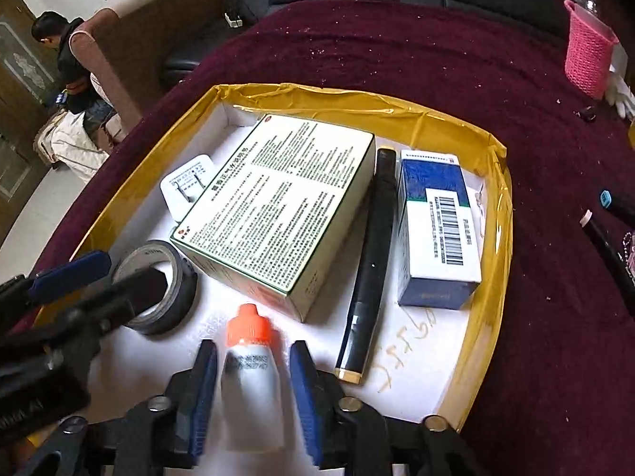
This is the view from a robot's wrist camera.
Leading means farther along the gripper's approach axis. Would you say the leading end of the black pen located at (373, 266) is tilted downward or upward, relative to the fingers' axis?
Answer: upward
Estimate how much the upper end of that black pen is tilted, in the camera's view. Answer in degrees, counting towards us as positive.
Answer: -27
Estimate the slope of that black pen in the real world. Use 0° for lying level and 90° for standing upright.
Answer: 4 degrees
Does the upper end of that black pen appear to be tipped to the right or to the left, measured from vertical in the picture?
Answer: to the right
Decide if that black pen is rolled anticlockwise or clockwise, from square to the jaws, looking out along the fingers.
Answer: clockwise
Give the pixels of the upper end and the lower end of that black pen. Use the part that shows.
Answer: (387, 148) and (345, 382)
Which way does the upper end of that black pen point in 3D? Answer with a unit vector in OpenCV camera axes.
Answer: [0.23, -0.87, 0.43]
